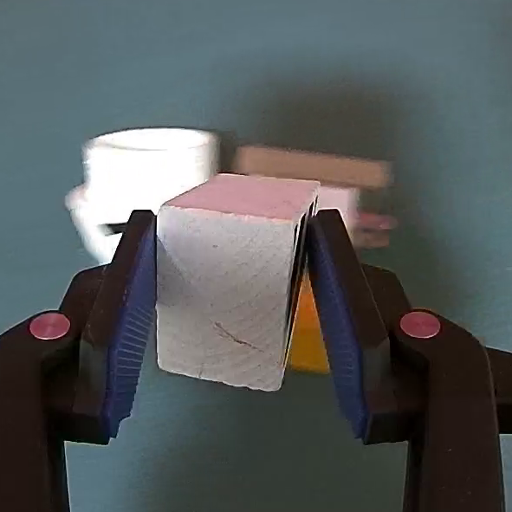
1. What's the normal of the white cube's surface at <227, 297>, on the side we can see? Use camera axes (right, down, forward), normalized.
(-0.27, 0.38, -0.88)
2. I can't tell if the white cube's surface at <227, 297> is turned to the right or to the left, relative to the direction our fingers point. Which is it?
to the left
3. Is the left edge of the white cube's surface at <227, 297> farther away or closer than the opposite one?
farther away
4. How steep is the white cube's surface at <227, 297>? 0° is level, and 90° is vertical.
55°
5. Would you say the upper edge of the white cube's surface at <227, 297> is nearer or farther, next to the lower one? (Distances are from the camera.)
nearer
